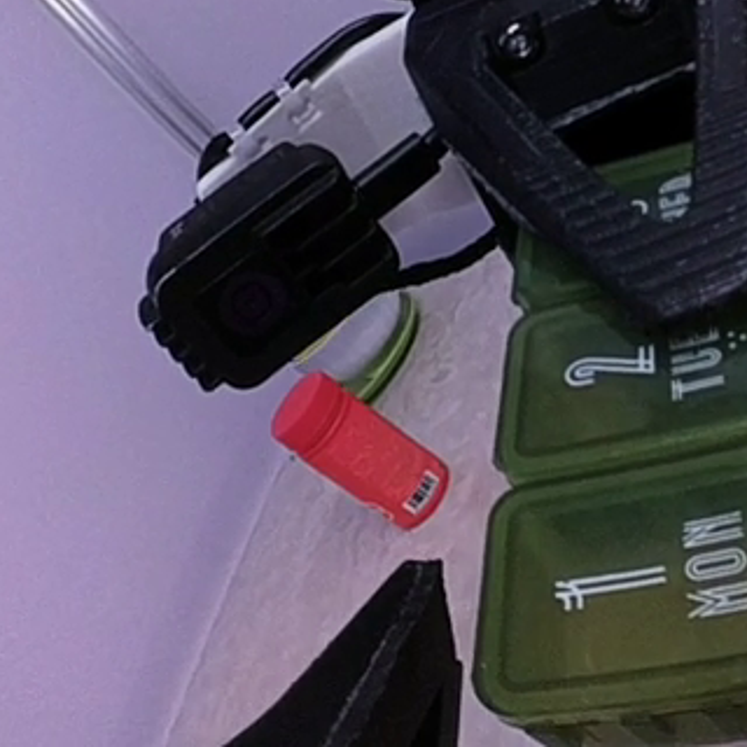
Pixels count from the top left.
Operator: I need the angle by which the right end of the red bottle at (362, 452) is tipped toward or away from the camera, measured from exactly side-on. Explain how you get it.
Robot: Ends: right (437, 506); left (289, 395)
Axis, left to right (right, down, forward): x=0.74, y=0.60, z=0.31
Result: 21° away
